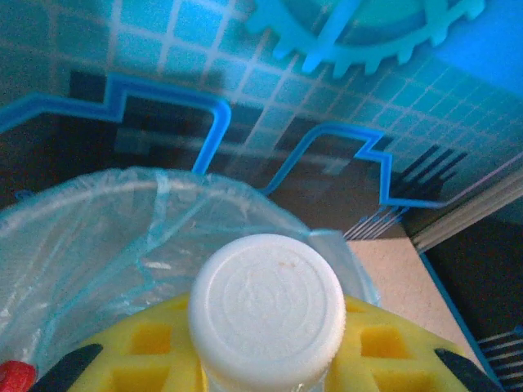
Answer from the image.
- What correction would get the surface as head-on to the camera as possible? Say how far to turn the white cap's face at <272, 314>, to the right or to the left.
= turn it left by 5 degrees
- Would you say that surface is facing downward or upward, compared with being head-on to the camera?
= up
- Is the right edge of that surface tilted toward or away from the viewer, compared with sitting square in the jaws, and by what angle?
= away by 4 degrees
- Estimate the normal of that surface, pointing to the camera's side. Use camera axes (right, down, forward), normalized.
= x=0.05, y=-0.61, z=-0.79
